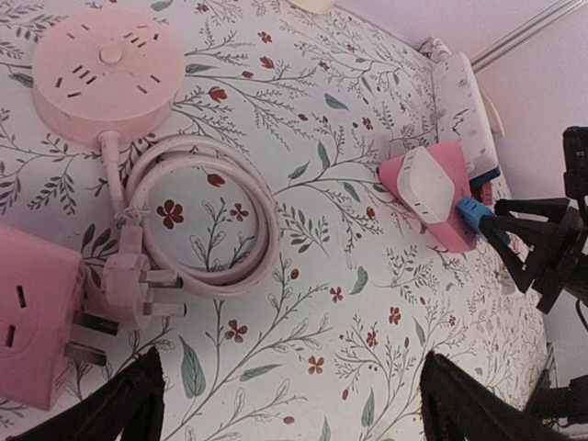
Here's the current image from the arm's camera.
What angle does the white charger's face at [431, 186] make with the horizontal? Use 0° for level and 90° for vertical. 12°
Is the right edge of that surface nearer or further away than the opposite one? further away
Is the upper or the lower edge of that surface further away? upper
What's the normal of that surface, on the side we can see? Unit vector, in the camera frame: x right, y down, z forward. x=0.48, y=-0.14, z=-0.87
